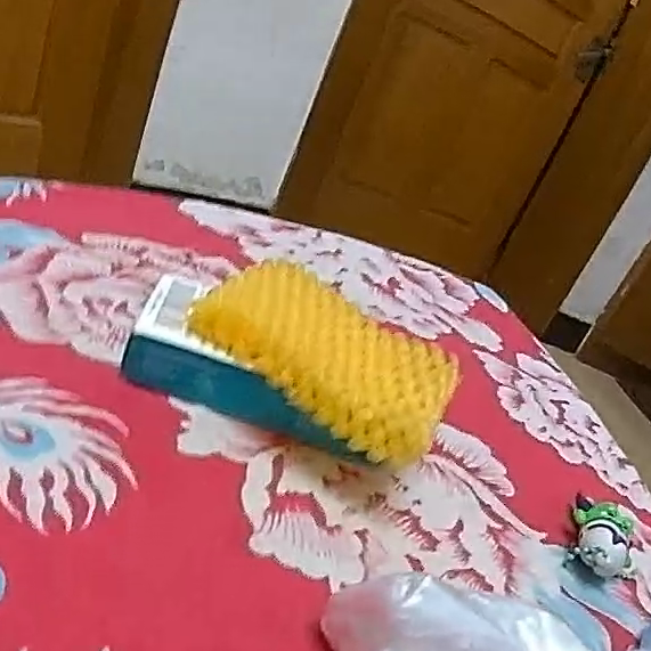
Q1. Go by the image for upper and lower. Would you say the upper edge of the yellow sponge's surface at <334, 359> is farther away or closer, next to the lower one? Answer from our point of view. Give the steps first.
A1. Normal (right, down, forward): x=0.37, y=-0.77, z=-0.52
Result: farther away

